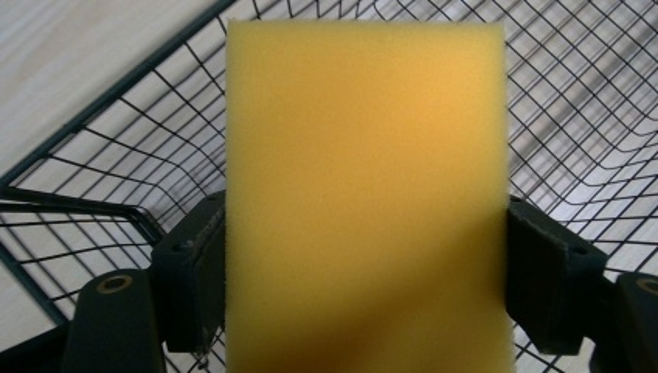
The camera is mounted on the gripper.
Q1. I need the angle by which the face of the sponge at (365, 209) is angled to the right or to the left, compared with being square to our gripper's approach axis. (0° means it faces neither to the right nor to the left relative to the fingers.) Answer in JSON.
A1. {"direction": "right", "degrees": 3}

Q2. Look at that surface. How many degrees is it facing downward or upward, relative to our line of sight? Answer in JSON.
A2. {"direction": "down", "degrees": 5}

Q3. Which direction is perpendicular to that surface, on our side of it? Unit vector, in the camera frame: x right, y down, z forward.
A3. x=0.05, y=0.03, z=-1.00

